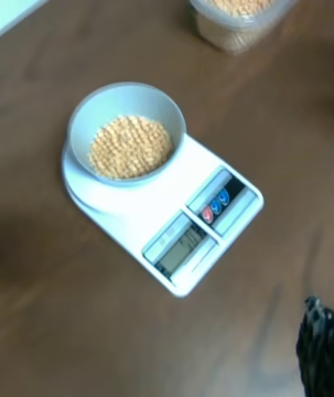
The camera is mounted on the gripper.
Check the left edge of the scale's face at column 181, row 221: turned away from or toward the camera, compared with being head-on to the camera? toward
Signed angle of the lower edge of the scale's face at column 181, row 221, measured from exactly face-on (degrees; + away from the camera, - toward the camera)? -16
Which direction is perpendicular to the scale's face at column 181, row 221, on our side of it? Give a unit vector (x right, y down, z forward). x=0.11, y=-0.32, z=-0.94
